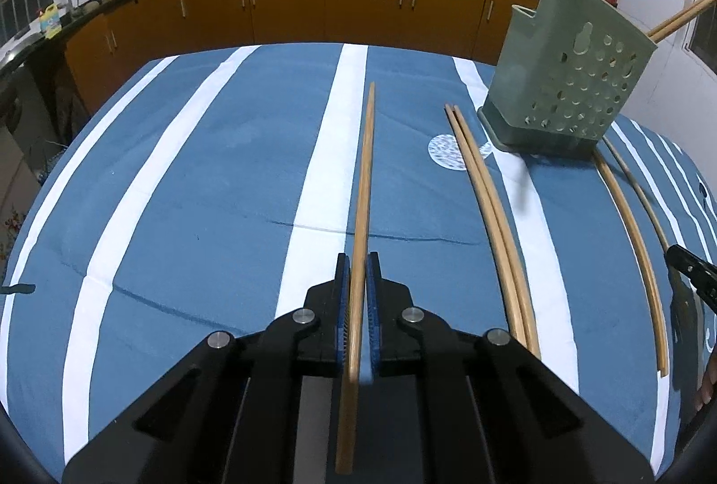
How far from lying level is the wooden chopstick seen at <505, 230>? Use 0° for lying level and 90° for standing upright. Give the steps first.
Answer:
Ends: lower <536, 360>; upper <454, 106>
Axis, upper to lower (right, down, forward): [0.02, 0.88, -0.48]
Up: [0.06, -0.47, -0.88]
Result: 1°
